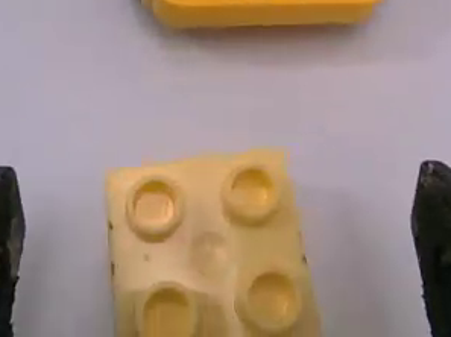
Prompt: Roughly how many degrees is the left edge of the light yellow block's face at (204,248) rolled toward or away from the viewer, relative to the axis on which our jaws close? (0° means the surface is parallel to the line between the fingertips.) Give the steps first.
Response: Normal (right, down, forward): (0.05, -0.27, -0.96)
Line between the fingertips: (1.00, -0.01, 0.00)
Result: 3° toward the viewer.

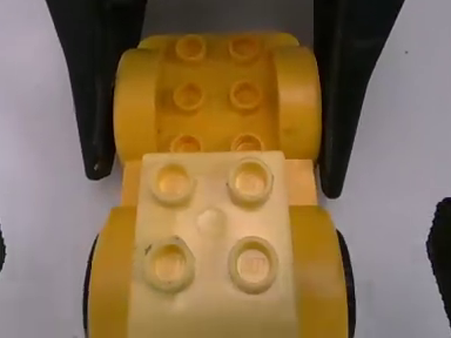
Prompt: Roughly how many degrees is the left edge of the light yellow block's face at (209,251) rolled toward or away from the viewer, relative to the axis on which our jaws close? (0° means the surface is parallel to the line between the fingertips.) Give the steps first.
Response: Normal (right, down, forward): (-0.04, -0.26, -0.97)
Line between the fingertips: (1.00, -0.01, 0.02)
Result: 3° away from the viewer.

